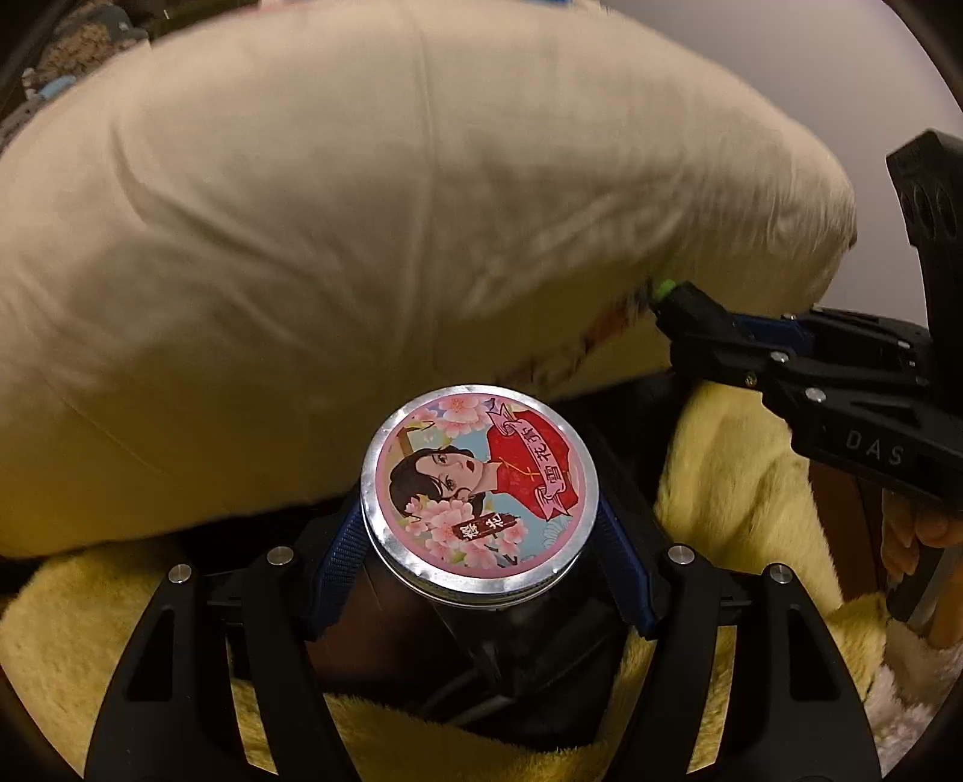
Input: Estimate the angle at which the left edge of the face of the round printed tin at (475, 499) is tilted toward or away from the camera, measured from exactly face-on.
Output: 6° toward the camera
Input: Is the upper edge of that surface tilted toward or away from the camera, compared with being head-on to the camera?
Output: Away from the camera
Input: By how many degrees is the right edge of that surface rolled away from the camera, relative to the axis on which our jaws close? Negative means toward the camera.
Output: 5
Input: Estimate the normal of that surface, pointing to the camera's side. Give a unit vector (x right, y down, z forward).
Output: x=0.10, y=-0.65, z=-0.75
